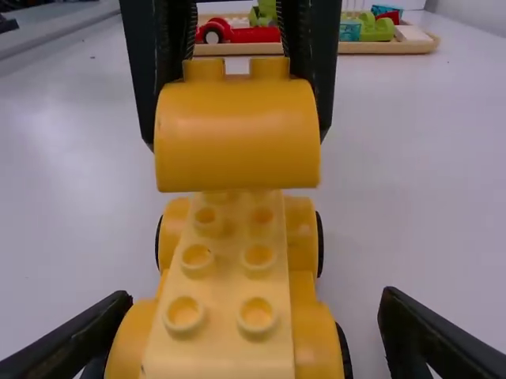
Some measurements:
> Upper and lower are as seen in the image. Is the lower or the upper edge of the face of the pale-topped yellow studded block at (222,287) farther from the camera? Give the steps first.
Normal (right, down, forward): x=0.02, y=-0.73, z=-0.68
Result: upper
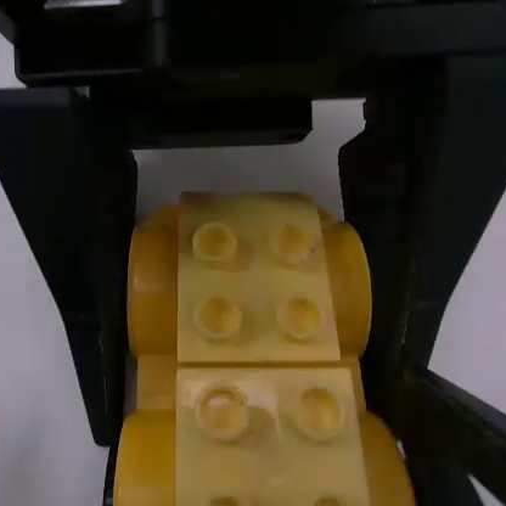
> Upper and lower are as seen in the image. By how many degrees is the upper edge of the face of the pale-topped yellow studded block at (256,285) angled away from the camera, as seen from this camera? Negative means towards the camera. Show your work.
Normal (right, down, forward): x=0.11, y=-0.40, z=-0.91
Result: 20
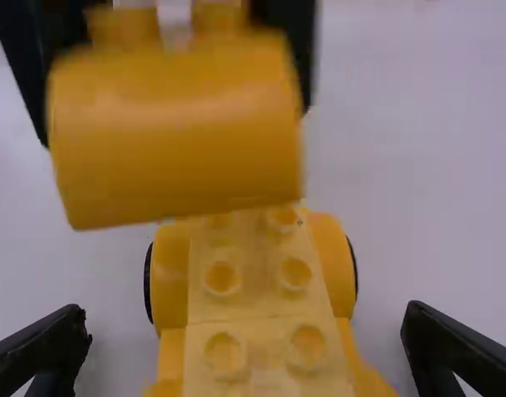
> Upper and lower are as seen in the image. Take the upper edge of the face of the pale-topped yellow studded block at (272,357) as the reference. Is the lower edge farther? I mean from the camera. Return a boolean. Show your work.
Normal (right, down, forward): x=0.02, y=-0.61, z=-0.79
Result: false
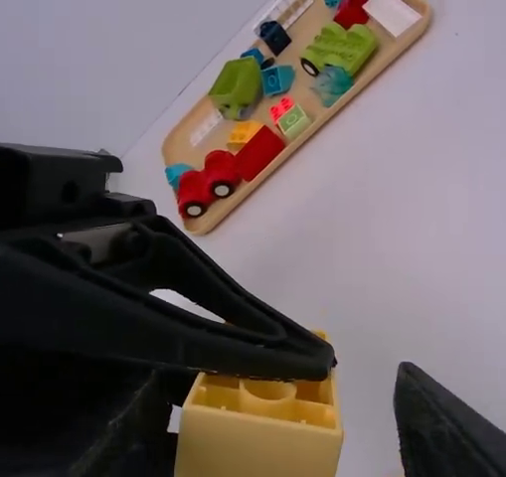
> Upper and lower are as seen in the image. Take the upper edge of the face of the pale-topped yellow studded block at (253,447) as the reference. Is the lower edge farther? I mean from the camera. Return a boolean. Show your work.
Normal (right, down, forward): x=-0.08, y=0.23, z=-0.97
Result: true
